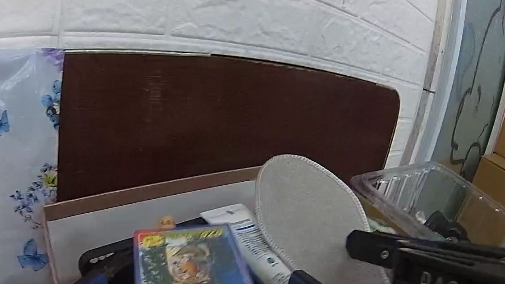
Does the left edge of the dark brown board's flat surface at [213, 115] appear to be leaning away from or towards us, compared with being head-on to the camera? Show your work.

Normal (right, down, forward): x=0.59, y=0.32, z=-0.74
Result: towards us

